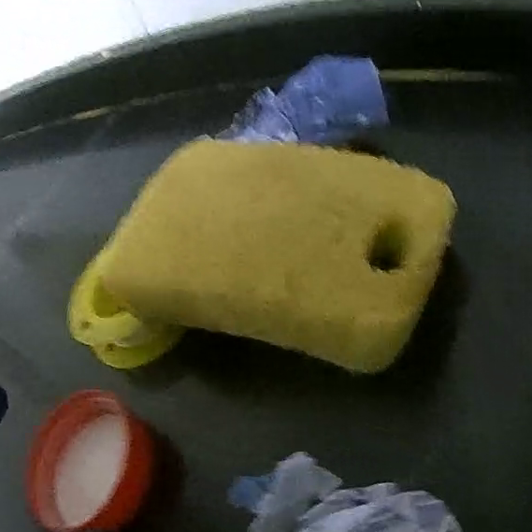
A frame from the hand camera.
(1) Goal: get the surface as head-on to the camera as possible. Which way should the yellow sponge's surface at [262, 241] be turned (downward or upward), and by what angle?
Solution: Turn it 38 degrees down.
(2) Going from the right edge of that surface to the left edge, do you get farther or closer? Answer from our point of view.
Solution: Farther.
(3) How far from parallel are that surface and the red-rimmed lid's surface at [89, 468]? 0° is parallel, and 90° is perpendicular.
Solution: 11 degrees.
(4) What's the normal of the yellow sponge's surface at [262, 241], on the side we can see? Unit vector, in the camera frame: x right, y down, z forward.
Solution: (-0.27, -0.56, -0.79)
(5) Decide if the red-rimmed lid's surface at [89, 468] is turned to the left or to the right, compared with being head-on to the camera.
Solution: Left.
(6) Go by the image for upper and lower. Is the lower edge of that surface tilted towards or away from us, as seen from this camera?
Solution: Towards.
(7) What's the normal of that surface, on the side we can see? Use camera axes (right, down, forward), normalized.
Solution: (-0.41, -0.61, -0.68)
